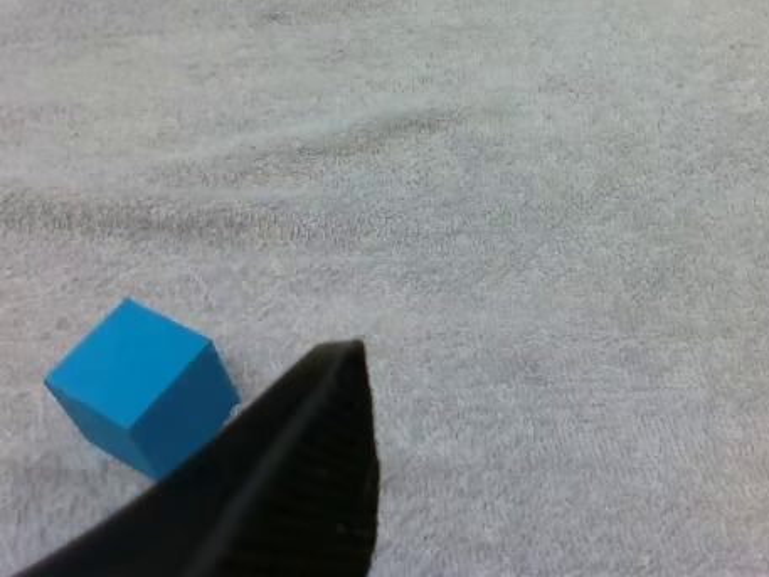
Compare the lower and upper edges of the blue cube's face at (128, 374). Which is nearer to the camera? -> lower
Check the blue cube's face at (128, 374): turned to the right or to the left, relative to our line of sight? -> left
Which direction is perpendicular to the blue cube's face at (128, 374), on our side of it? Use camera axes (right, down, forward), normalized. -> x=-0.15, y=-0.60, z=-0.79
